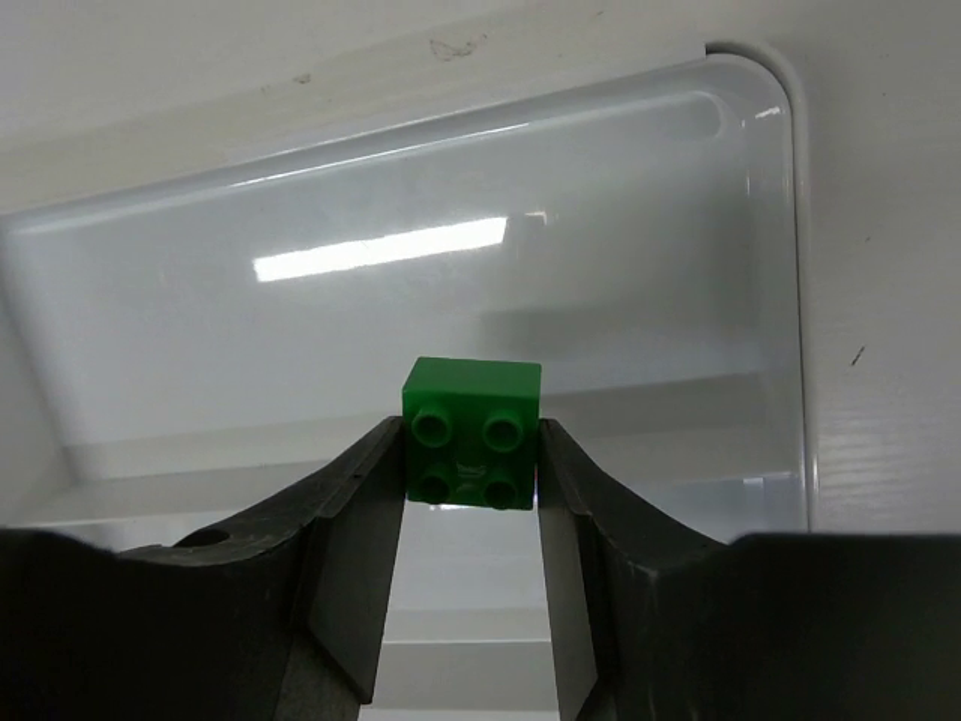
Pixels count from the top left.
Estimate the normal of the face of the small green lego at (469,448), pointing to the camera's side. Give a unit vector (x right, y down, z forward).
[-0.11, 0.31, -0.95]

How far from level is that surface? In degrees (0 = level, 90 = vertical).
4 deg

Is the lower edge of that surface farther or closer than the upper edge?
farther

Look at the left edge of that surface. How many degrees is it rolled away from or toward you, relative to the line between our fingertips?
away by 5 deg

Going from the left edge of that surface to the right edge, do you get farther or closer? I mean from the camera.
closer

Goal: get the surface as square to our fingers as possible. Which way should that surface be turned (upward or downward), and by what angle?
turn it down by 32 deg

